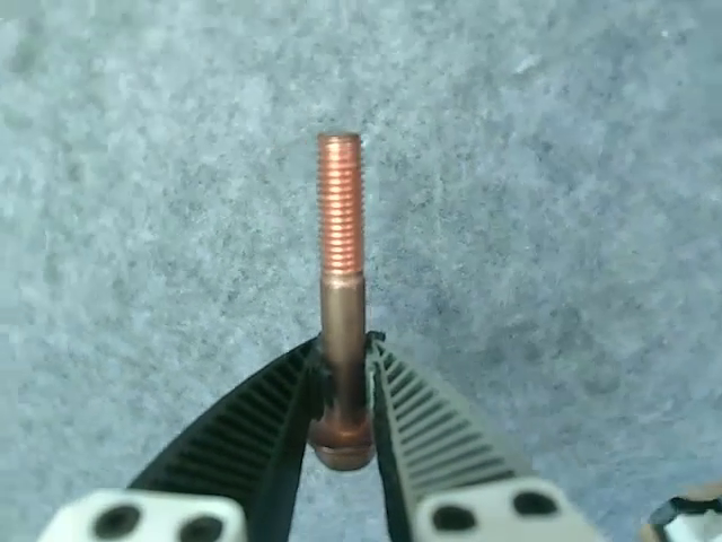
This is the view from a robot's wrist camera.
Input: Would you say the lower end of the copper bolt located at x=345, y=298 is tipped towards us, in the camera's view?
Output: No.
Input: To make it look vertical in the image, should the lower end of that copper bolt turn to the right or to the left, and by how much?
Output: Turn it 1° left.
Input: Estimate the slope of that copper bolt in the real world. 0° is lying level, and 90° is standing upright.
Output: 7°.
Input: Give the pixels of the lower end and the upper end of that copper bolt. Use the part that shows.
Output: x=349, y=470 and x=341, y=133
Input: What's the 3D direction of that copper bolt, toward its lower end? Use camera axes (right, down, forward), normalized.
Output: (0.01, 0.93, 0.36)
